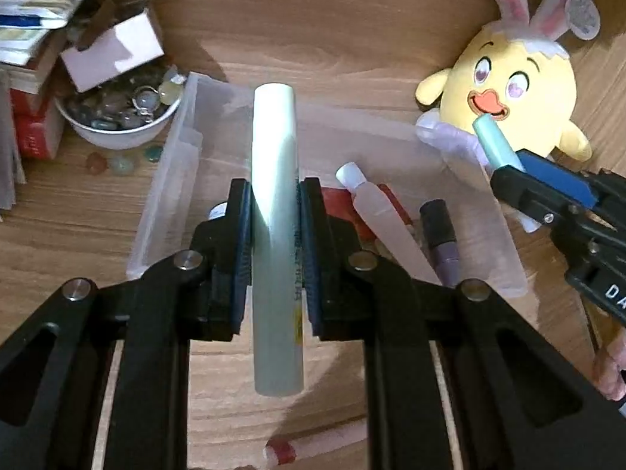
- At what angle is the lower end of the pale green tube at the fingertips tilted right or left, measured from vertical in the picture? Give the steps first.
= Ends: lower <275, 396>; upper <275, 83>
Result: 0 degrees
